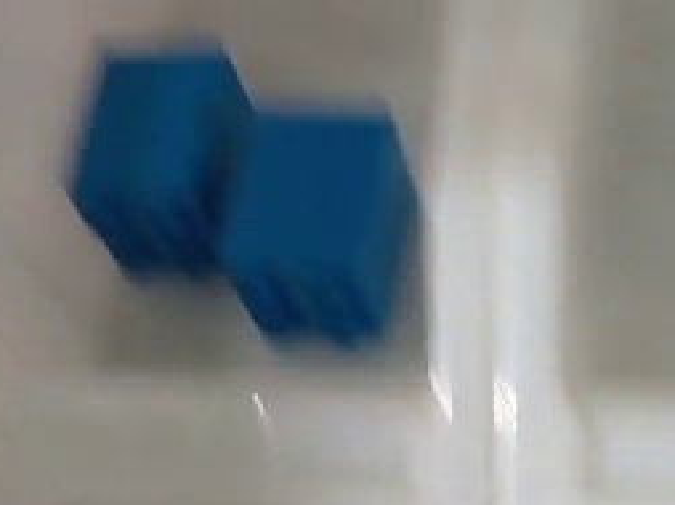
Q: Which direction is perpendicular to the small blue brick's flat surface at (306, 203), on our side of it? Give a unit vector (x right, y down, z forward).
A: [-0.24, -0.54, -0.81]
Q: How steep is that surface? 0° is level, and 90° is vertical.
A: 1°
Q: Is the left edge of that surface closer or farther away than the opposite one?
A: farther away
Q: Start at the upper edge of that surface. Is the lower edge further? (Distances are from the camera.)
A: no
